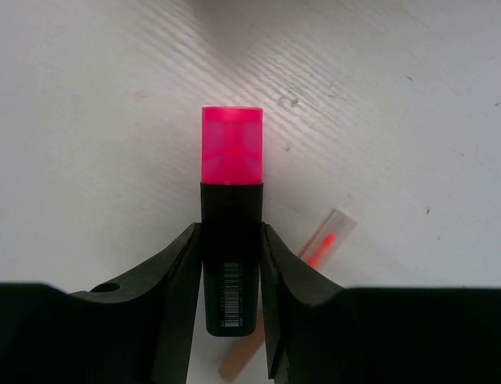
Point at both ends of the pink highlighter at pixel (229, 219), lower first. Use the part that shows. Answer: (228, 336) and (231, 107)
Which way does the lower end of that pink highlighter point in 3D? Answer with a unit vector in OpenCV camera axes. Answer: [-0.02, 0.99, 0.11]
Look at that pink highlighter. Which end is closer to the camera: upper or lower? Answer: Upper.
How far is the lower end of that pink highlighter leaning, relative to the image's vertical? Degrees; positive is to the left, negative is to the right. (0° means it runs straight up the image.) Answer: 1
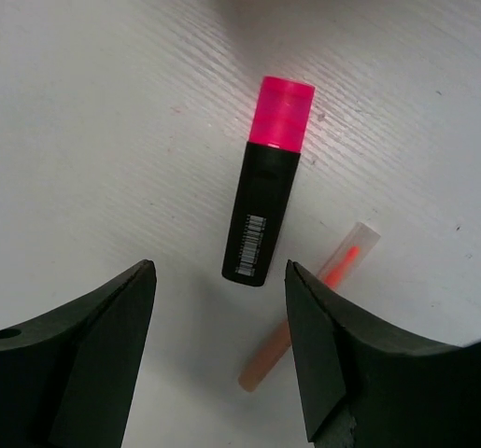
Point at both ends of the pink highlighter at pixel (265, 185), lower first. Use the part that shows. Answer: (244, 284) and (288, 80)
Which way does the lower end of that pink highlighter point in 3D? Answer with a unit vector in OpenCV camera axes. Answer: [-0.19, 0.95, 0.25]
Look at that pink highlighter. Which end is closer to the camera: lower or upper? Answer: Upper.
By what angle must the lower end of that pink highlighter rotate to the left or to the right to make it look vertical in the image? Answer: Turn it 12° right.
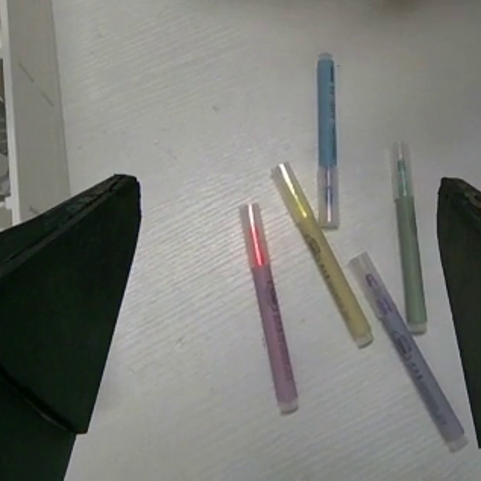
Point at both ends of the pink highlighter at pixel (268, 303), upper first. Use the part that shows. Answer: (248, 204) and (290, 412)
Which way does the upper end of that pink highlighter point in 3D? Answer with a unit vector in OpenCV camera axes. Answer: [-0.20, -0.96, 0.21]
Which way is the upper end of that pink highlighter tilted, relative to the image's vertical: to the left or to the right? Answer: Left.
